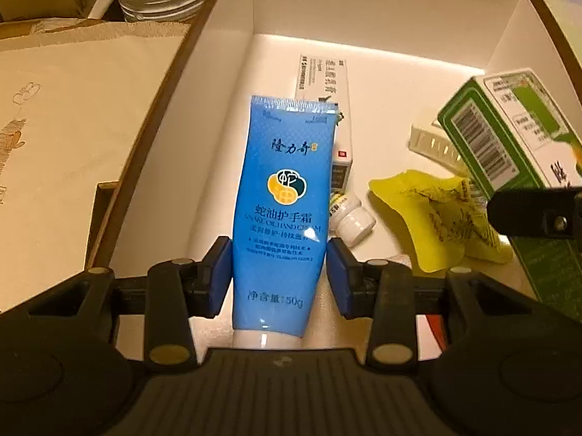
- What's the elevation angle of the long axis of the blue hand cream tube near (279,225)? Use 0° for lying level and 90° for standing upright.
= 7°
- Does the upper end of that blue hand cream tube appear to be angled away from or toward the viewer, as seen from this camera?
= away
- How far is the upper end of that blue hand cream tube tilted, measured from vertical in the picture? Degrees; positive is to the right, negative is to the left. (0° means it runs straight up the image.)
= 6
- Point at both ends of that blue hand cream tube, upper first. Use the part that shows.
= (291,99) and (267,350)
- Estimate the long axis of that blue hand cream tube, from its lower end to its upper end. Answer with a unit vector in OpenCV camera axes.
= [0.08, -0.95, 0.29]
